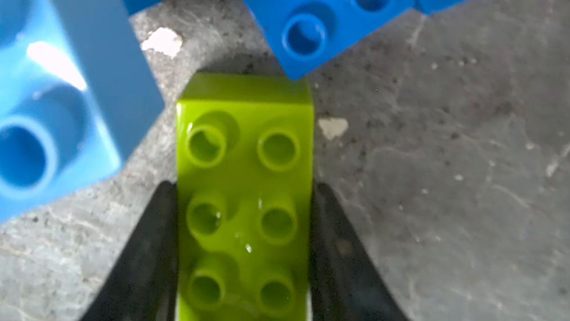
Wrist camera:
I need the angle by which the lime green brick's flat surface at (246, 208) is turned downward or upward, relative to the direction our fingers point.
upward by 25°
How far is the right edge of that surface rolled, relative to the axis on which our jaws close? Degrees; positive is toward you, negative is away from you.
2
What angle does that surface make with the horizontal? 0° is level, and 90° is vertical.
5°
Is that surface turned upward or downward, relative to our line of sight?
downward
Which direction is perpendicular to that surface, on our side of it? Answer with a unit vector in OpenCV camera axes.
[0.05, 0.42, -0.91]
